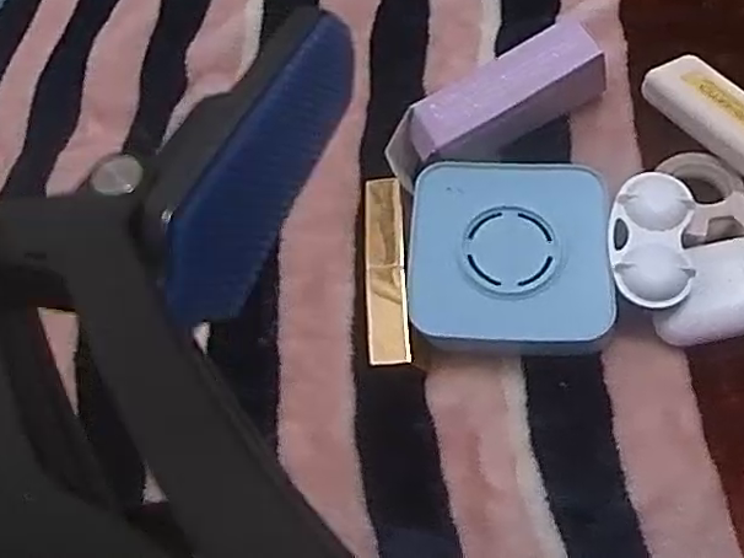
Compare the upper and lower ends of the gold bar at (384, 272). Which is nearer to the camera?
lower
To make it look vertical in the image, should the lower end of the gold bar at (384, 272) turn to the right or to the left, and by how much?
turn it left by 2 deg
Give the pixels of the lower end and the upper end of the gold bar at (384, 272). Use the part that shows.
(390, 366) and (382, 178)
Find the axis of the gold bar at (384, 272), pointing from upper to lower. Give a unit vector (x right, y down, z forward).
[-0.02, 0.95, -0.32]
